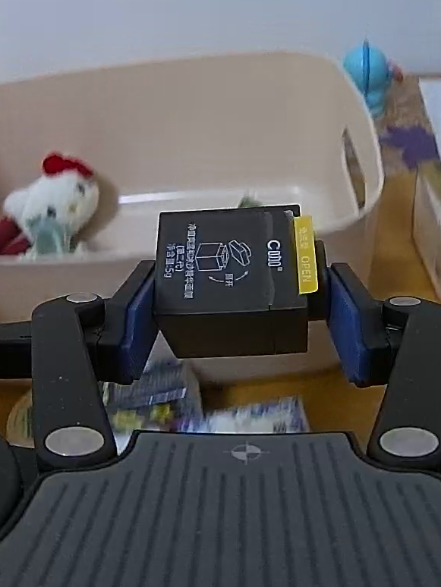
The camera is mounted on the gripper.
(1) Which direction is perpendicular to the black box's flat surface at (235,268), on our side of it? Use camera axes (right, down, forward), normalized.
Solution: (-0.10, -0.50, -0.86)
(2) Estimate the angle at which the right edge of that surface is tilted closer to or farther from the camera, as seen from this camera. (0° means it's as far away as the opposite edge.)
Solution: 5° closer to the camera.
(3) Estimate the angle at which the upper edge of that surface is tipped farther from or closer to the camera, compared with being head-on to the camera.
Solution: 33° farther from the camera.
